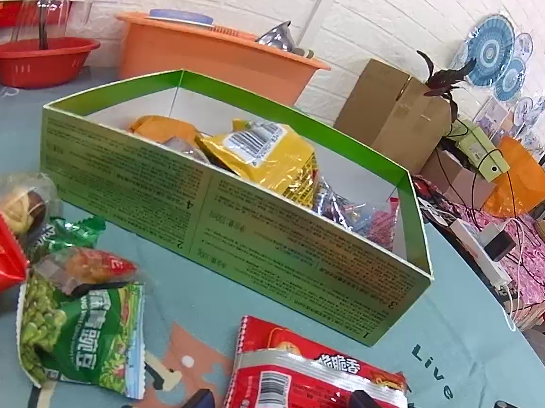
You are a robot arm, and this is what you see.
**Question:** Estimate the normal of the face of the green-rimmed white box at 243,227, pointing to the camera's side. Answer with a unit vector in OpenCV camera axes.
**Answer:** (-0.25, 0.41, -0.87)

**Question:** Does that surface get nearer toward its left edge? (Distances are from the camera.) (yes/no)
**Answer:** No

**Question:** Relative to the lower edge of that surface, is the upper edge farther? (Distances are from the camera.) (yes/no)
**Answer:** No

